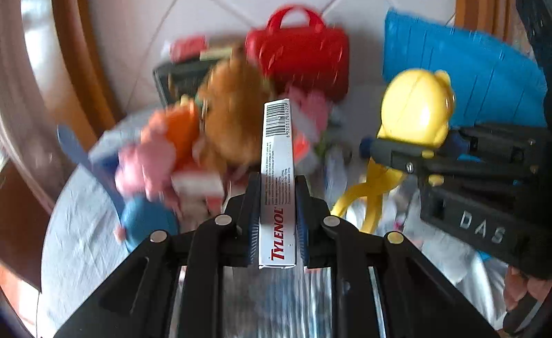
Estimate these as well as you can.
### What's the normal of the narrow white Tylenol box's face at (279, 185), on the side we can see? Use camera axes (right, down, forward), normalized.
[-0.16, -0.41, -0.90]

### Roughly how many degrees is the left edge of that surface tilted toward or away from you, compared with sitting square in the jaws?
10° away

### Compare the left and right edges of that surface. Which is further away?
left

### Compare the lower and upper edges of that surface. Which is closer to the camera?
lower

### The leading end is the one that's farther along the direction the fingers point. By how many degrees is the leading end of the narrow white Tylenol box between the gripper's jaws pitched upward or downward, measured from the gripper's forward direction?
38° up

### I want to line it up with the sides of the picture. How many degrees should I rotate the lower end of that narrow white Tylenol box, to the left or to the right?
0°

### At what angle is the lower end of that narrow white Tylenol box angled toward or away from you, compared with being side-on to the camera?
24° toward

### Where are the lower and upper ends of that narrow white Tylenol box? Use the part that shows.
(277, 268) and (278, 99)

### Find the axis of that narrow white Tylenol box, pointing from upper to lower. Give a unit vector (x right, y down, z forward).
[-0.01, 0.91, -0.42]

